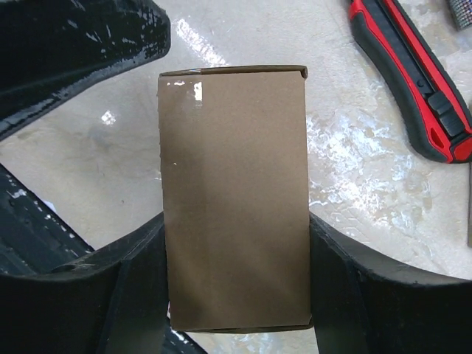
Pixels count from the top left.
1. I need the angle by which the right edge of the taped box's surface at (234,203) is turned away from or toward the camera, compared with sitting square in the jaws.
1 degree away
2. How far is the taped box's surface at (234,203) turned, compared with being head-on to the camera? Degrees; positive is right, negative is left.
0
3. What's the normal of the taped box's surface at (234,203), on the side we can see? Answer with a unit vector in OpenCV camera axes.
x=0.00, y=0.02, z=-1.00
